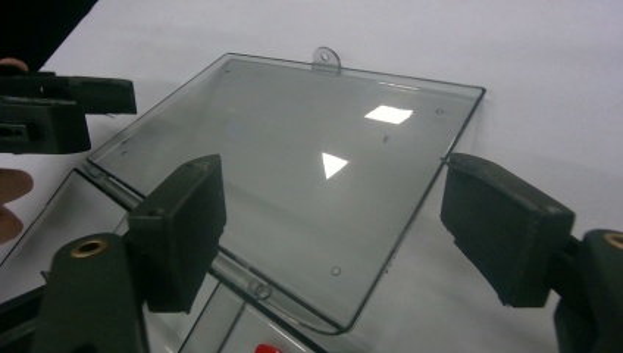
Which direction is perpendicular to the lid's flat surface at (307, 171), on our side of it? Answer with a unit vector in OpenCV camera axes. x=-0.39, y=-0.43, z=-0.82
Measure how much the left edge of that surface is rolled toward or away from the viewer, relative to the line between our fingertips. Away from the viewer by 23 degrees.
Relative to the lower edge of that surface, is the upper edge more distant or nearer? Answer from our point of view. More distant.
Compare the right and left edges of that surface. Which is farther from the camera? The left edge.
